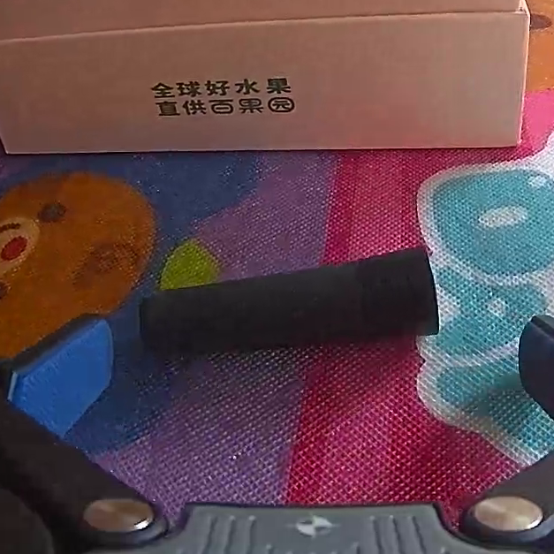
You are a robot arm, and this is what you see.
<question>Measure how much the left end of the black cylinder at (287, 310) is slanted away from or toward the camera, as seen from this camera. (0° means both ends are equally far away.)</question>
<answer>away from the camera by 9 degrees</answer>
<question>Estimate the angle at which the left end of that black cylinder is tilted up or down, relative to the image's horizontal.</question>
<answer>down by 7 degrees</answer>
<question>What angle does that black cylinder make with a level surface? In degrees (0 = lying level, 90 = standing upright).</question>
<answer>3 degrees</answer>
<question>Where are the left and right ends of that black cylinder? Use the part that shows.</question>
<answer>(140, 326) and (435, 289)</answer>
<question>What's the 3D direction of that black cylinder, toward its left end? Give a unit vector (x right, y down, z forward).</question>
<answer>(-0.98, 0.13, 0.15)</answer>
